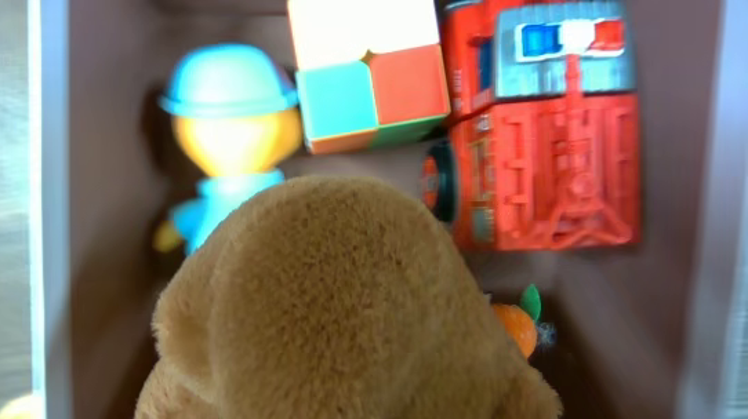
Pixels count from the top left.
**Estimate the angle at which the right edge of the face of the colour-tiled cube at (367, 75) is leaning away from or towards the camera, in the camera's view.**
4 deg away from the camera.

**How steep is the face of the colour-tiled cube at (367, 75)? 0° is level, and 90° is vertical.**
4 deg.

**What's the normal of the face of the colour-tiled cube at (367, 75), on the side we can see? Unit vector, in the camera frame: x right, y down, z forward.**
[0.08, 0.05, -1.00]

